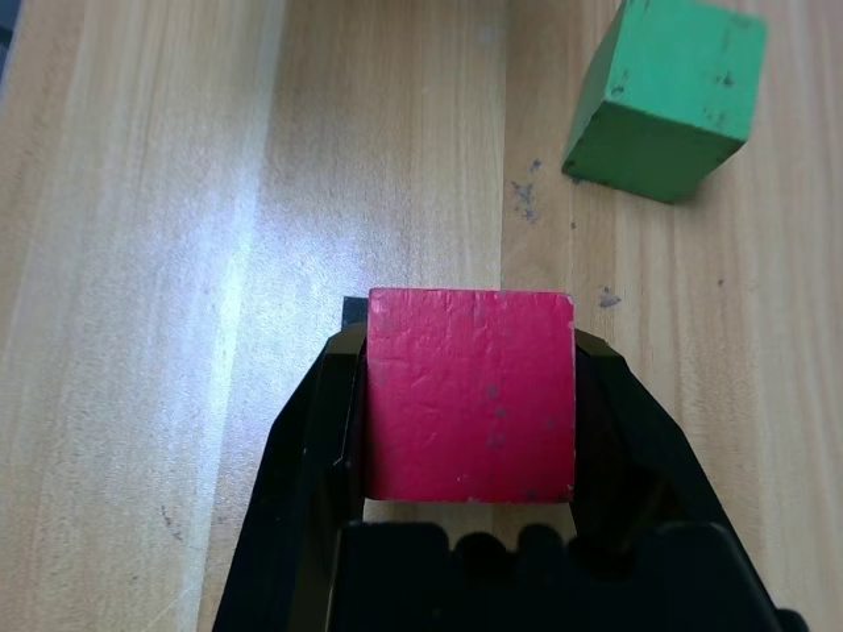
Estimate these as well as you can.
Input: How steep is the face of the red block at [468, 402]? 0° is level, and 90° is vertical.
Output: 5°
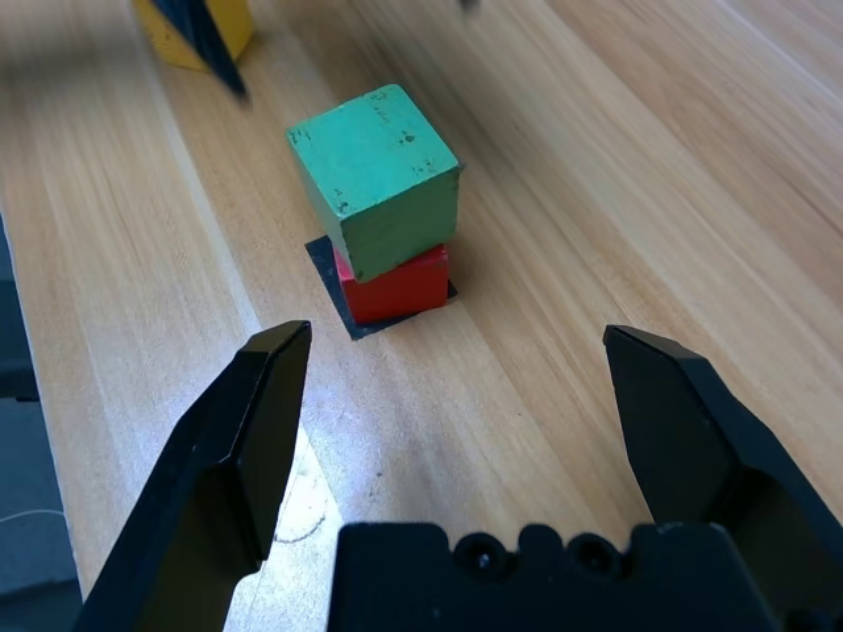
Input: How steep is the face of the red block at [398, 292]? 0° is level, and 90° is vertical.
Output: 89°
